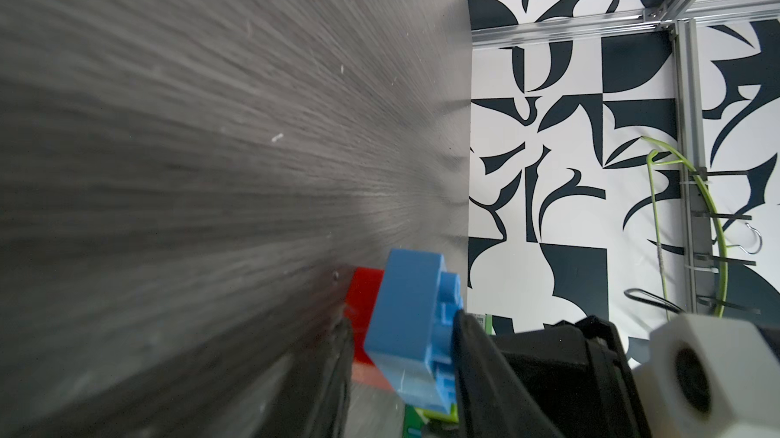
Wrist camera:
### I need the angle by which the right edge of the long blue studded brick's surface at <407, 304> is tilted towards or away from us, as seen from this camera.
Towards by 7°.

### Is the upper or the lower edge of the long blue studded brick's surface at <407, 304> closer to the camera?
Lower.

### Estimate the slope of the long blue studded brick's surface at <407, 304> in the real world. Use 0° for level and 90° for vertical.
86°.

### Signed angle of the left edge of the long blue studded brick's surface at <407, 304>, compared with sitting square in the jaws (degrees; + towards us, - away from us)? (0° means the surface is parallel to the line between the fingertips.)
-8

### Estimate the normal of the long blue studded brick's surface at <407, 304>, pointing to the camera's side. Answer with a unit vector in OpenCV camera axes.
(-0.17, -0.53, -0.83)

